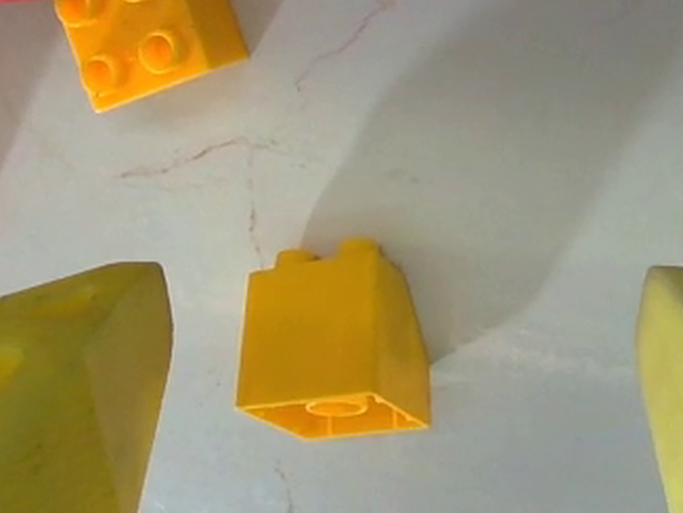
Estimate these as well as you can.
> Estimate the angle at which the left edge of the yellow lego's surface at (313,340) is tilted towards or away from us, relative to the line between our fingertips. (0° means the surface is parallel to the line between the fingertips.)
20° away from us
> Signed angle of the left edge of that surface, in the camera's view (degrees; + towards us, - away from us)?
-26
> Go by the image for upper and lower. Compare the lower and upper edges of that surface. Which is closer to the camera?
The lower edge
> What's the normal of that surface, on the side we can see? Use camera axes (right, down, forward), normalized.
x=-0.39, y=-0.38, z=-0.84
